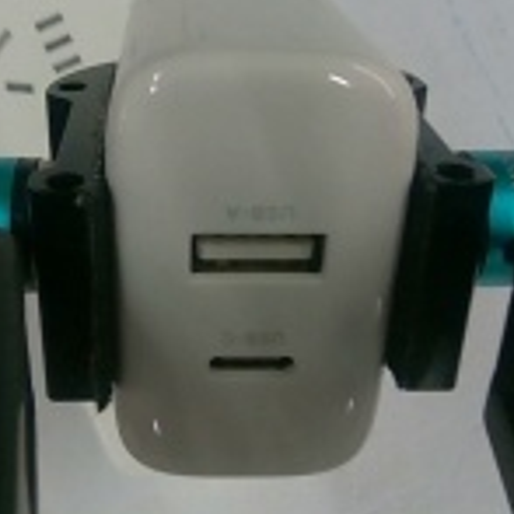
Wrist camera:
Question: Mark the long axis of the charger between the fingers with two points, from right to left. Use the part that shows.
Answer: (323, 253) and (193, 253)

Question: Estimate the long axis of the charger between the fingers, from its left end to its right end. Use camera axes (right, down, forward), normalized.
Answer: [1.00, -0.01, 0.09]

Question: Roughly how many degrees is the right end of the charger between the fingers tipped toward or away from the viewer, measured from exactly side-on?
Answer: 5 degrees away

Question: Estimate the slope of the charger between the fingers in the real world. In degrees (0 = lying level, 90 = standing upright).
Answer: 3 degrees

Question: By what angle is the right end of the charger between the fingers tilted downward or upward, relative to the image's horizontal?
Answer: 0 degrees

